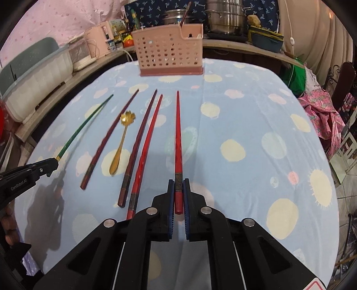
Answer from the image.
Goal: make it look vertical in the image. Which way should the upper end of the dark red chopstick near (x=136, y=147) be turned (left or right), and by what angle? Turn it left by 17°.
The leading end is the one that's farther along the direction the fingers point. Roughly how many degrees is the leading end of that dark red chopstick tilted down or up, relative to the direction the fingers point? Up by 38°.
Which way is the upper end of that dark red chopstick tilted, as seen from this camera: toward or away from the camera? Away from the camera.
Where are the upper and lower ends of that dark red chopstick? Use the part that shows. (x=156, y=89) and (x=120, y=207)
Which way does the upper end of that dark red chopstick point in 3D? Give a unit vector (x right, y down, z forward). (0.07, -0.78, 0.63)
